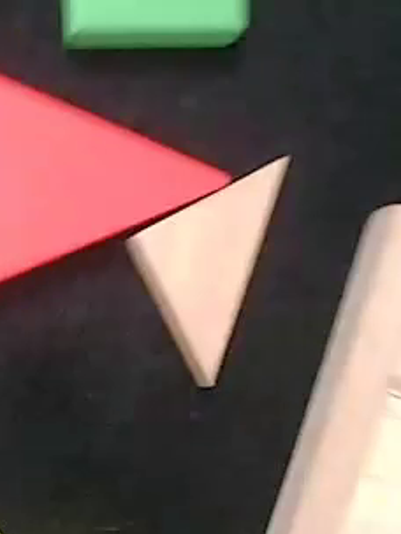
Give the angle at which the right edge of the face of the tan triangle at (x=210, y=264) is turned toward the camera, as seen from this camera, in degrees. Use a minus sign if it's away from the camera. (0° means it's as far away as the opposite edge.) -20
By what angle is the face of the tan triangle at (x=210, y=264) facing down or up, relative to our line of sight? 6° up
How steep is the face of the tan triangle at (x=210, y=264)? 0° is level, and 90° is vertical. 3°
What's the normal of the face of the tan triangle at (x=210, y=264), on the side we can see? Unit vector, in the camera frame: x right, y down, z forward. [0.33, -0.09, -0.94]
